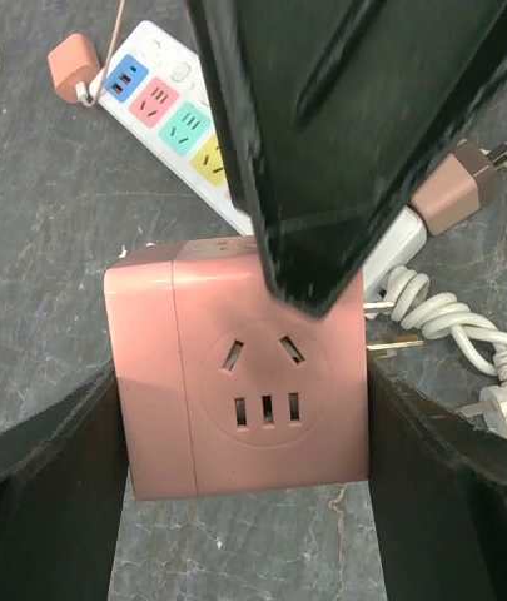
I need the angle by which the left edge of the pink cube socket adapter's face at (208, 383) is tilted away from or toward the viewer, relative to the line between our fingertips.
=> 2° toward
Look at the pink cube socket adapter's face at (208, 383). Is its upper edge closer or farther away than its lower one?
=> closer
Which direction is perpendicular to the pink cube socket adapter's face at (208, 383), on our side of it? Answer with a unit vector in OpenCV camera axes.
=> [0.03, 0.16, -0.99]
